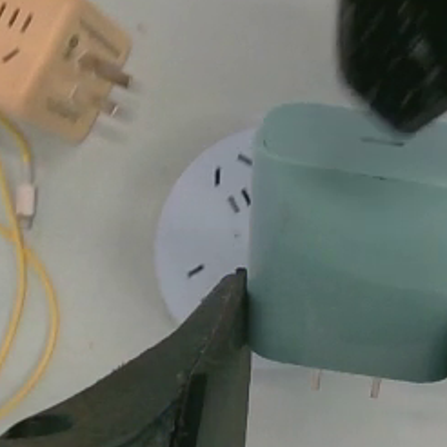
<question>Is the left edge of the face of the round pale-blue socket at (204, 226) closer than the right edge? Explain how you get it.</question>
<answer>Normal (right, down, forward): (-0.35, -0.17, -0.92)
Result: No</answer>
